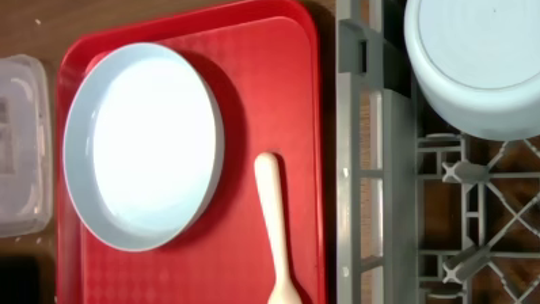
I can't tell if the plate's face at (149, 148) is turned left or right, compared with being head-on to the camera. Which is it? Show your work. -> Normal (right, down, forward): x=-0.62, y=-0.06, z=-0.79
Result: Left
